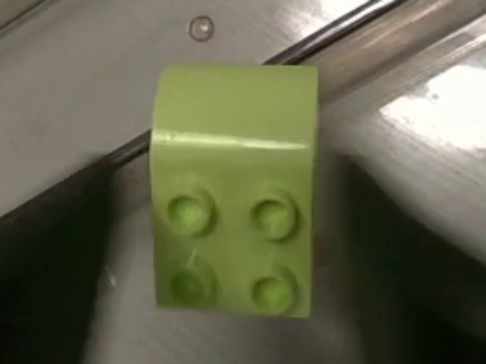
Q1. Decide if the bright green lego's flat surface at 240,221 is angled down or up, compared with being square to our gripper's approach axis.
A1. Up.

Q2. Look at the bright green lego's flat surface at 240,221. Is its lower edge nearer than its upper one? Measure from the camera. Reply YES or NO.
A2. NO

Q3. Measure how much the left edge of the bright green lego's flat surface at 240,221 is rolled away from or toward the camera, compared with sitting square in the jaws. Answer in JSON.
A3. {"direction": "away", "degrees": 8}

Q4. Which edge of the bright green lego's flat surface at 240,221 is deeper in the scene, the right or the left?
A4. Left.

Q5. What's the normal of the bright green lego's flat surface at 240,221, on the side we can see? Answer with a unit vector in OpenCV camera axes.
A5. x=-0.16, y=0.36, z=-0.92

